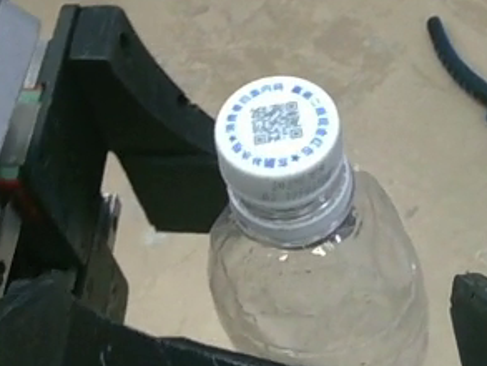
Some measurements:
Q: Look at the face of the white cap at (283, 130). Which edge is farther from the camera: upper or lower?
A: The upper edge.
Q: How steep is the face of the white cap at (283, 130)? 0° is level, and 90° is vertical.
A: 6 deg.
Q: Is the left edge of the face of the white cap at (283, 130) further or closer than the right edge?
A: Further.
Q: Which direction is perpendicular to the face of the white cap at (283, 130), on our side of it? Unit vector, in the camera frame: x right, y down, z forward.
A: x=-0.22, y=-0.48, z=-0.85
